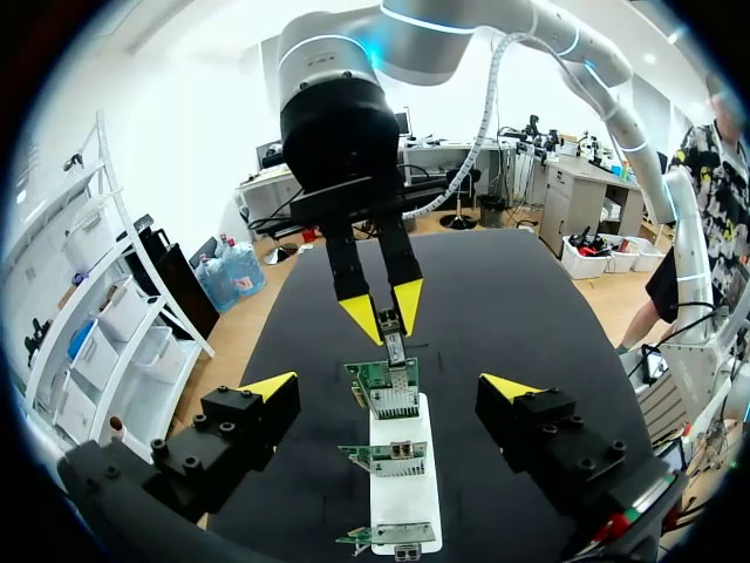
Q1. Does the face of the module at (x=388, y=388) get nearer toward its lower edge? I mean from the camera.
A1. No

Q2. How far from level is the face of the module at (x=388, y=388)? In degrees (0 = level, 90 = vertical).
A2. 83°

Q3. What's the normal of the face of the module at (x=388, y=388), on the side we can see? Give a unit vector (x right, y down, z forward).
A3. x=-0.02, y=0.53, z=-0.85

